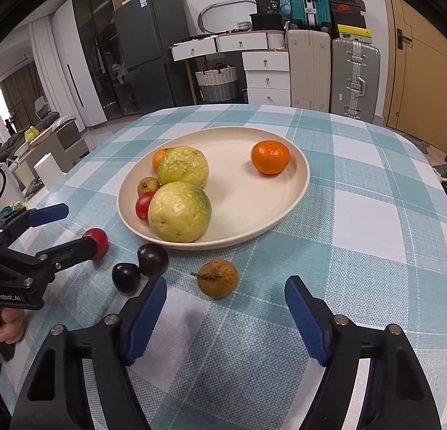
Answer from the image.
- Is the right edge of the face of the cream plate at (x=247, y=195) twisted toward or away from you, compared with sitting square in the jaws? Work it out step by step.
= Normal (right, down, forward): (-0.15, -0.67, -0.72)
Line between the fingertips: (1.00, 0.00, -0.01)
Result: Toward.
